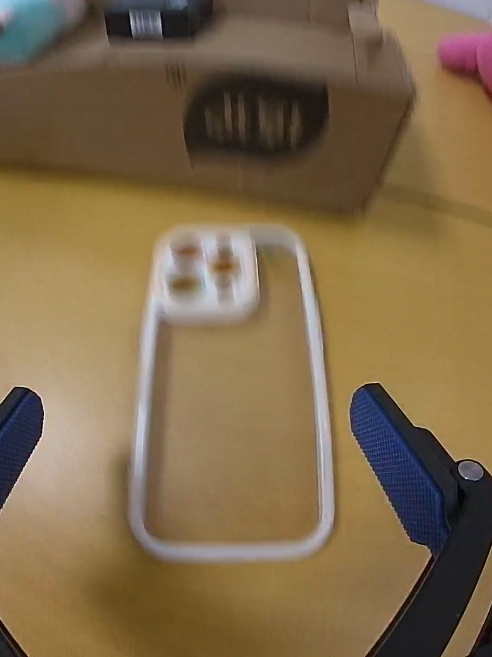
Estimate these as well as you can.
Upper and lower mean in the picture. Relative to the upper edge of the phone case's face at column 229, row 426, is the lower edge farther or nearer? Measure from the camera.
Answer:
nearer
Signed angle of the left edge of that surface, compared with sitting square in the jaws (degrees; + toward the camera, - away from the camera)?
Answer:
-4
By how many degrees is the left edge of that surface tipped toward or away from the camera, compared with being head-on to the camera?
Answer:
toward by 1°
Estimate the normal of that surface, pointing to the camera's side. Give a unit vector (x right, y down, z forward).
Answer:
x=0.05, y=-0.47, z=-0.88
